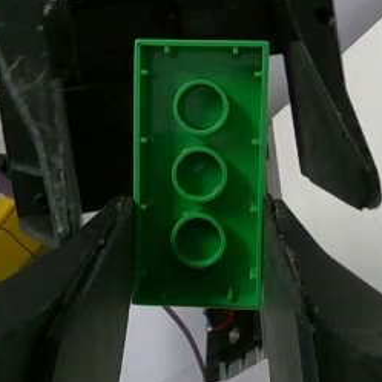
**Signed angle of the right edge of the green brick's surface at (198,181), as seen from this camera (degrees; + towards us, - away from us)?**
6

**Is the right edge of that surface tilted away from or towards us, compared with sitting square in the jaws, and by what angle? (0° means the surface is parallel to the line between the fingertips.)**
4° towards.

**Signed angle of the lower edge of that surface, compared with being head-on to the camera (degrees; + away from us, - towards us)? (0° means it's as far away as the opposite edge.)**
4

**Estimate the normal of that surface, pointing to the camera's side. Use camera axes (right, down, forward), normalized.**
(-0.12, 0.08, -0.99)

